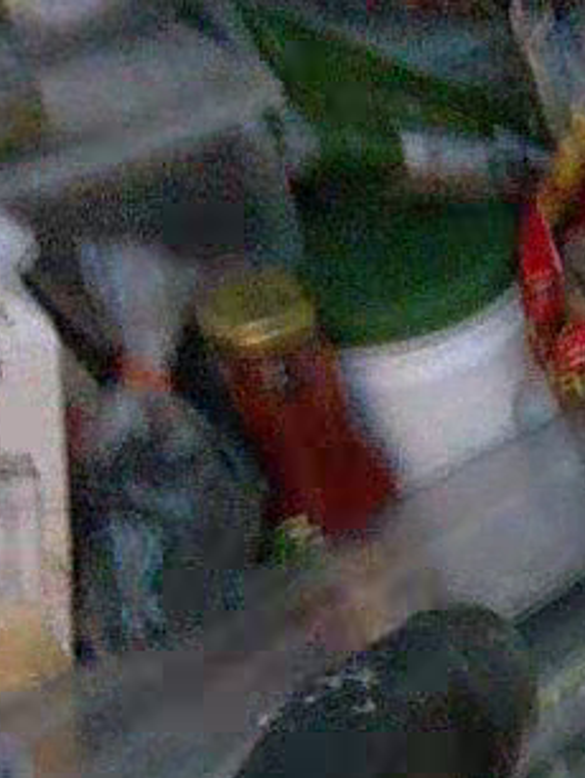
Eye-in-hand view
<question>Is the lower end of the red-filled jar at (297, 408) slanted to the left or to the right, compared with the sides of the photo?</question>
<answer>right</answer>
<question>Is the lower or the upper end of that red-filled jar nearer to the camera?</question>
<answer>upper</answer>
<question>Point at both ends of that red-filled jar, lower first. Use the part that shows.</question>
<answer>(352, 531) and (238, 276)</answer>
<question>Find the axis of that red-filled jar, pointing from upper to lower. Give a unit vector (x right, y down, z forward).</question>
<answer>x=0.31, y=0.83, z=0.46</answer>
